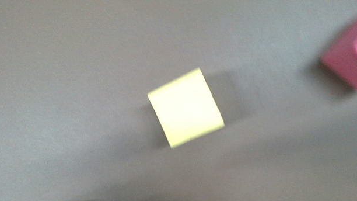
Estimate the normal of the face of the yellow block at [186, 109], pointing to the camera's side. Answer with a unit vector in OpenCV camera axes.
x=-0.13, y=0.00, z=-0.99
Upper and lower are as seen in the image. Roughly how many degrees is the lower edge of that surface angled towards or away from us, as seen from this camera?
2 degrees away
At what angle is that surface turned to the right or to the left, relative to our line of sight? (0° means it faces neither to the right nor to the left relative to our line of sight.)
6 degrees left
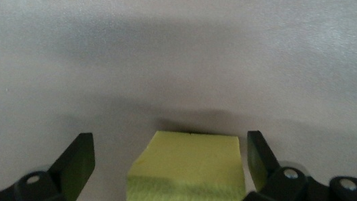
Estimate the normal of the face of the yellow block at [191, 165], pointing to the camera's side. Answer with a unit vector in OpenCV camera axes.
x=0.03, y=-0.96, z=-0.27
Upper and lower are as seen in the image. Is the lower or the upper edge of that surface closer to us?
lower
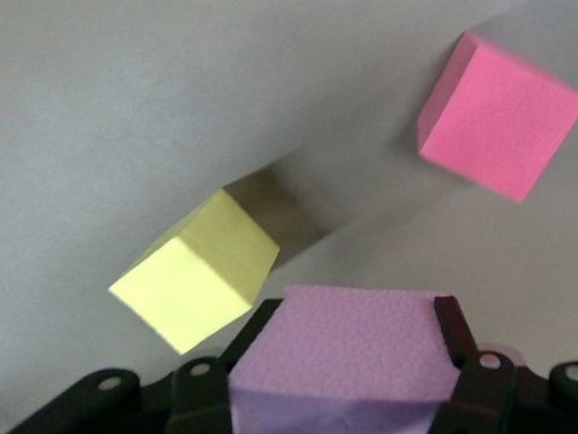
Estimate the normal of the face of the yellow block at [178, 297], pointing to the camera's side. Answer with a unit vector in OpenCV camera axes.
x=-0.23, y=0.47, z=-0.85
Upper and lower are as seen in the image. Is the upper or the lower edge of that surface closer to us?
upper
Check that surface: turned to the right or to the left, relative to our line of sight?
left
